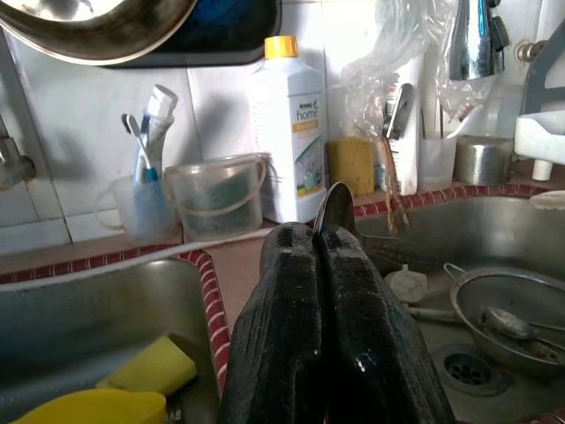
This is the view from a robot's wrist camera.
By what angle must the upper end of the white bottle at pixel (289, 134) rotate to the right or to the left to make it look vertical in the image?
Turn it to the right by 5 deg
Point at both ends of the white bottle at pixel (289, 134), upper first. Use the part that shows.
(282, 36) and (297, 222)
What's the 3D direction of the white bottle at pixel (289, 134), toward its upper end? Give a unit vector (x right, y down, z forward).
[-0.09, -0.95, -0.31]
